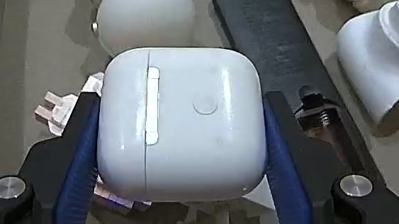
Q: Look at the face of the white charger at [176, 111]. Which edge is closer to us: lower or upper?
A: The lower edge.
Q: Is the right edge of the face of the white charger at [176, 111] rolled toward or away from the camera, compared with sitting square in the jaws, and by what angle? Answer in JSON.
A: {"direction": "toward", "degrees": 3}
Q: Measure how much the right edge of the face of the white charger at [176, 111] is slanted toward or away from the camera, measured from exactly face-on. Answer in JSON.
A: {"direction": "toward", "degrees": 3}
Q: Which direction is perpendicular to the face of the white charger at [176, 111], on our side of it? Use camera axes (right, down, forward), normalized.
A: (0.00, -0.46, -0.89)
